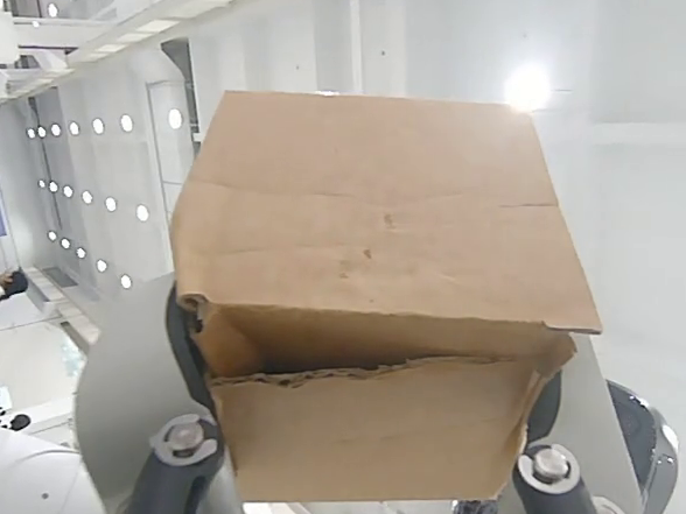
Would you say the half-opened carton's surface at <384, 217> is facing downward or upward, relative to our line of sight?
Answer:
Upward
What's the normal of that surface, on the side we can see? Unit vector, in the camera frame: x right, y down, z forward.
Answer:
x=0.03, y=-0.71, z=-0.71
